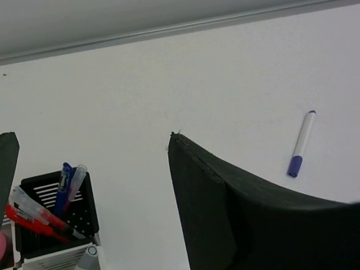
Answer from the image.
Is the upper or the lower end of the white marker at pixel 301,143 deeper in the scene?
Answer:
upper
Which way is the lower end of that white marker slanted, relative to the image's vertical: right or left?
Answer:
left
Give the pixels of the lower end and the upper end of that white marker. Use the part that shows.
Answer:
291,176 and 311,109
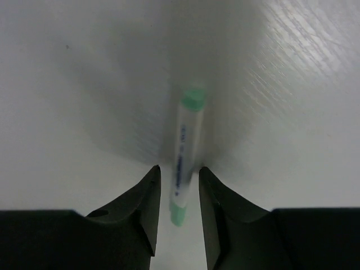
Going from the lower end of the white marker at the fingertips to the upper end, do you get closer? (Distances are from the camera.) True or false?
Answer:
true
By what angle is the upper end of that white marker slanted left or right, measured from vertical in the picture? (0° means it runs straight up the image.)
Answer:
right by 9 deg
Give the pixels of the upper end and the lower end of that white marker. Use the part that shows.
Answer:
196,87 and 174,225
